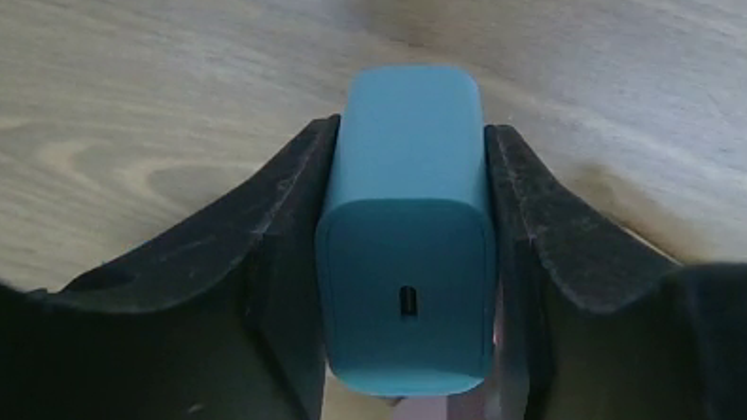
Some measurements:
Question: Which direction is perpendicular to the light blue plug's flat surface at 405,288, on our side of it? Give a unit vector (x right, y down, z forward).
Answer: (-0.09, 0.50, -0.86)

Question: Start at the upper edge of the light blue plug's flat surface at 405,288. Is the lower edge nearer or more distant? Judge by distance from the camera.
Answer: more distant

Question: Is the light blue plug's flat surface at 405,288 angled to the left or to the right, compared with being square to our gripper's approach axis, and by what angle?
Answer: 0 degrees

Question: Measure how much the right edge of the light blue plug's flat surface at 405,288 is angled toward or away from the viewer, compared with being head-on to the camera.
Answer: 4 degrees toward the viewer

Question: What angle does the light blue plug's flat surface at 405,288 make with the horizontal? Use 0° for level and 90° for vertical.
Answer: 6 degrees

